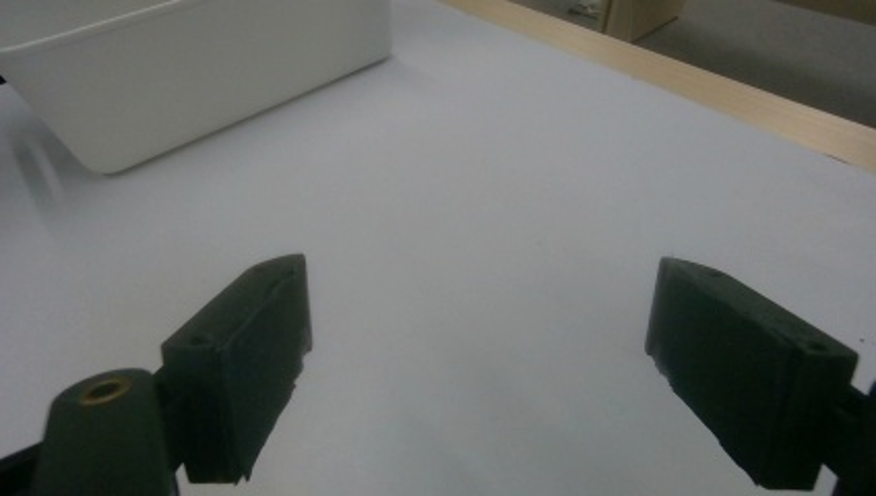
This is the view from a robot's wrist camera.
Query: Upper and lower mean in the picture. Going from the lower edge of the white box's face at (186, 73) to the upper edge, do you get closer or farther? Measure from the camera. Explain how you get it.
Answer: Normal (right, down, forward): [0.63, 0.57, -0.52]
Result: closer
